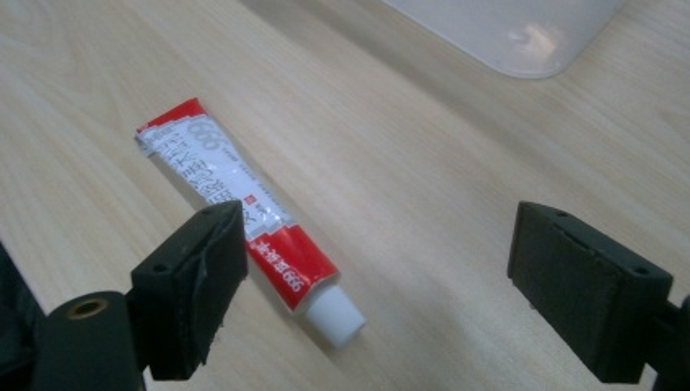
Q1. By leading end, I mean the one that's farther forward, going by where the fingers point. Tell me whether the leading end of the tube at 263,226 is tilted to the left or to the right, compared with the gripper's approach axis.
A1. Left.

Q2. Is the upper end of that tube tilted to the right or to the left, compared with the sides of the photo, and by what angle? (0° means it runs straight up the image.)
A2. 40° left.

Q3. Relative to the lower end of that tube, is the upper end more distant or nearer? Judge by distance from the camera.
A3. More distant.

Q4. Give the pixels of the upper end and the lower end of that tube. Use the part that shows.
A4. 167,109 and 354,335

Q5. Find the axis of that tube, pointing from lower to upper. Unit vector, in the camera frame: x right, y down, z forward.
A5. (-0.65, -0.65, 0.39)

